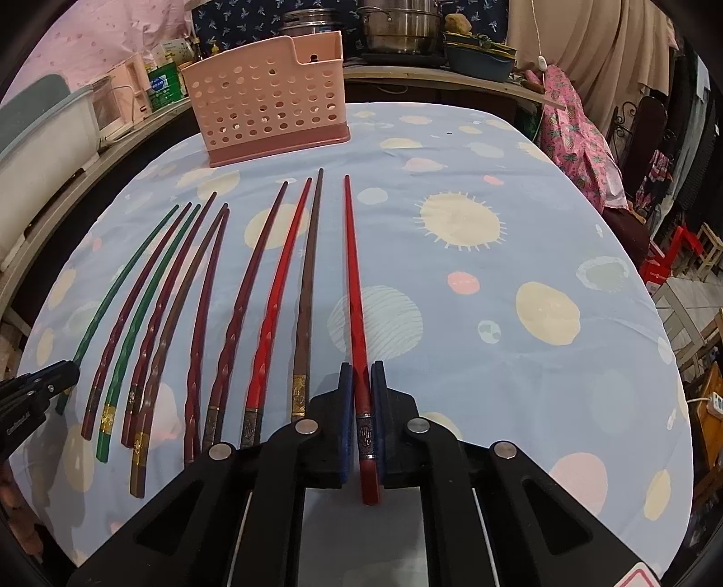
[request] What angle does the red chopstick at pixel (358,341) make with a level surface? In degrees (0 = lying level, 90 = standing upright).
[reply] 2 degrees
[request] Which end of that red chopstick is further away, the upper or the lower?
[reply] the upper end
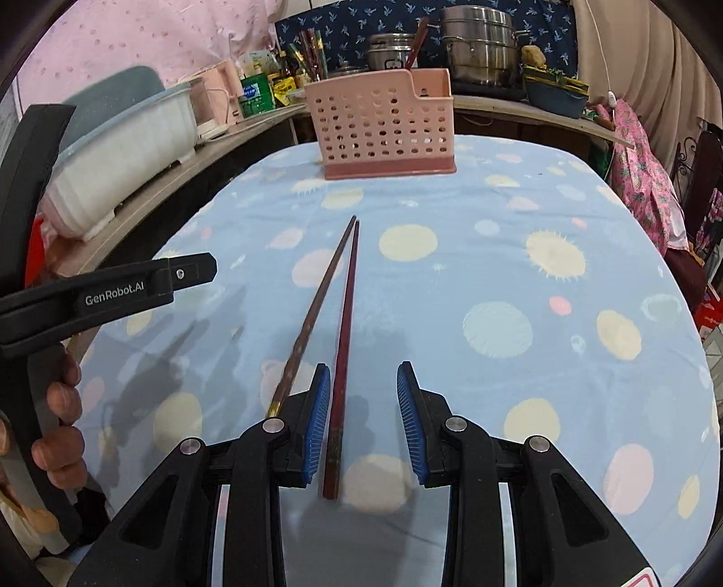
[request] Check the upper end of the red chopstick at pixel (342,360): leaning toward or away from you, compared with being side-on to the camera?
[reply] away from me
